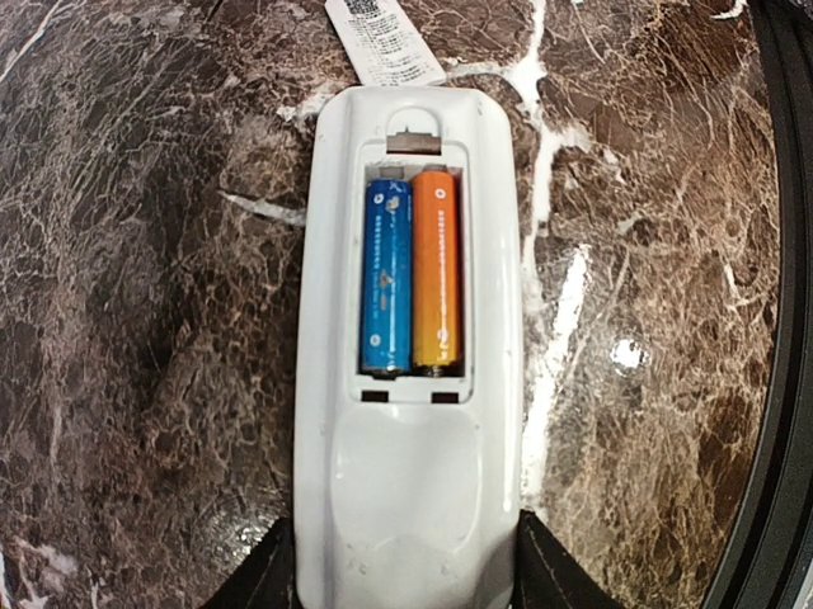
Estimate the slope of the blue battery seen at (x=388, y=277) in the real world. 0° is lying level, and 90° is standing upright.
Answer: 1°
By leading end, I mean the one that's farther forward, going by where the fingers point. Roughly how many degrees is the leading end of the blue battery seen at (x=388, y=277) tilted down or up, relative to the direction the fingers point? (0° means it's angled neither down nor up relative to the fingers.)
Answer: 54° up
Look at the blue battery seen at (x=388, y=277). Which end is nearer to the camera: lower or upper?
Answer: The lower end
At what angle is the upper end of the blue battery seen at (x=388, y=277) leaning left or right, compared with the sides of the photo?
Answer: 2° right
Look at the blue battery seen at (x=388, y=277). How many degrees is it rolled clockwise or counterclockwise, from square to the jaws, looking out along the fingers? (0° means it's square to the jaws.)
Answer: 3° clockwise
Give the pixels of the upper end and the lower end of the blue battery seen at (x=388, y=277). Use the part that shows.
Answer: (x=391, y=179) and (x=384, y=375)
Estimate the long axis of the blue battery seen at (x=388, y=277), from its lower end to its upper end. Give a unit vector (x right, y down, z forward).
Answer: (0.02, -0.98, 0.21)
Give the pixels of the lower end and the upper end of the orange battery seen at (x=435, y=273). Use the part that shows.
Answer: (x=438, y=375) and (x=431, y=171)
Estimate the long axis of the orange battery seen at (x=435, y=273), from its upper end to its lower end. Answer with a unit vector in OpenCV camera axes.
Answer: (0.02, 0.98, -0.19)
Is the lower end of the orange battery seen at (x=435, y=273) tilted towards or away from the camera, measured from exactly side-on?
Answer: Towards the camera
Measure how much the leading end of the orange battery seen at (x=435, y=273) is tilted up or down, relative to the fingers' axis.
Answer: 56° up
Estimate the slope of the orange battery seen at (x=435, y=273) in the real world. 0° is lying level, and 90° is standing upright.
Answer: 0°
